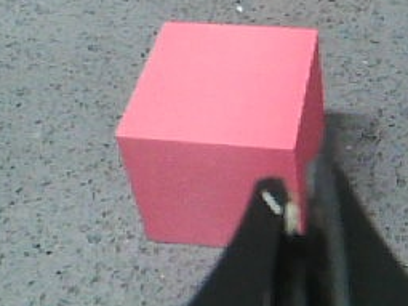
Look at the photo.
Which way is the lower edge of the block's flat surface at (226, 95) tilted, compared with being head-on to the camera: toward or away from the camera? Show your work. Normal (right, down, forward): x=-0.14, y=-0.65, z=-0.75
Result: Toward
